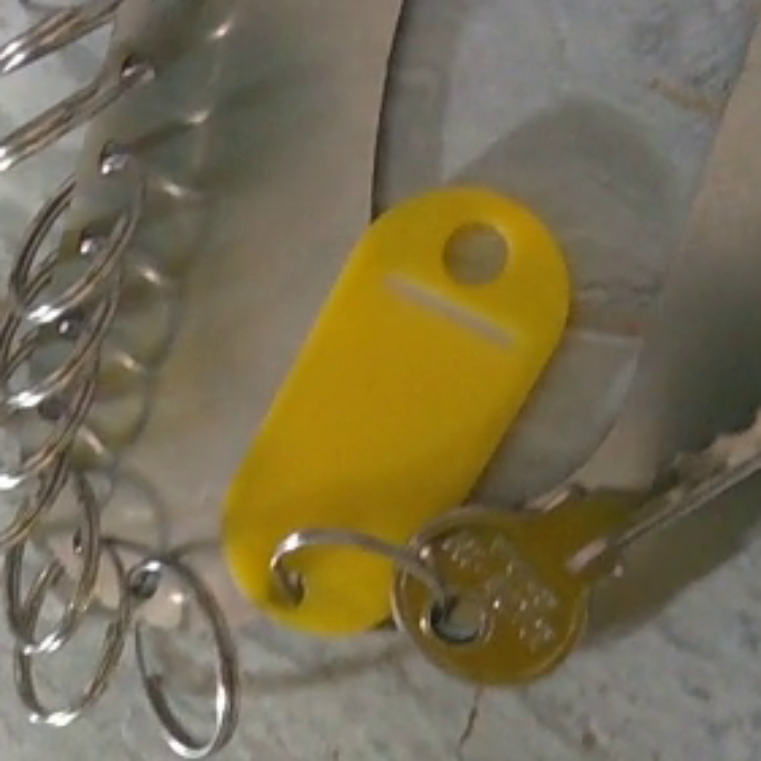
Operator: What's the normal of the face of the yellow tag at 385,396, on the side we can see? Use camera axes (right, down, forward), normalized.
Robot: x=-0.21, y=-0.04, z=-0.98
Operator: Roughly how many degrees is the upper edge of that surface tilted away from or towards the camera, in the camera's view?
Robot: Away by 1°.
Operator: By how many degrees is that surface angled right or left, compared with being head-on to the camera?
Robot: Left by 12°.
